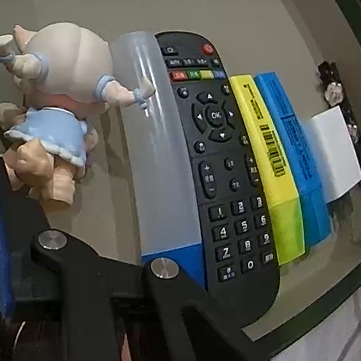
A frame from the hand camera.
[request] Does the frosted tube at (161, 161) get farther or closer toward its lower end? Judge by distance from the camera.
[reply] Closer
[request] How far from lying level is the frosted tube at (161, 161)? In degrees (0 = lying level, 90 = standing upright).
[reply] 1°
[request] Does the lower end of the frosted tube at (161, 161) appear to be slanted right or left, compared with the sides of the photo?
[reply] Right
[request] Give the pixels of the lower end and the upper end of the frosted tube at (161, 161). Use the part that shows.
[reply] (172, 293) and (133, 31)
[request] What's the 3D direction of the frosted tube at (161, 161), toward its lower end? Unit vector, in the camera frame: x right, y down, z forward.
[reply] (0.18, 0.96, -0.21)
